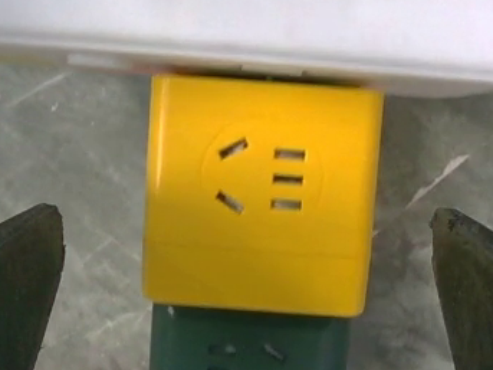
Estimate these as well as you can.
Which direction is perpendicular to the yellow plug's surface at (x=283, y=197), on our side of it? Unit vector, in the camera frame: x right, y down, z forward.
x=-0.06, y=0.16, z=-0.99
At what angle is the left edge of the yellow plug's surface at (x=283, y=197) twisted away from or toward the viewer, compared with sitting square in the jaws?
1° away
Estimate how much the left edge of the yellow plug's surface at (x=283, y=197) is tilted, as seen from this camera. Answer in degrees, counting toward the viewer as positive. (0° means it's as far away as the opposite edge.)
0
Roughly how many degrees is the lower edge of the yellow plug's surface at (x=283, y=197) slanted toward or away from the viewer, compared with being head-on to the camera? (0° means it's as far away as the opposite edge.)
10° away
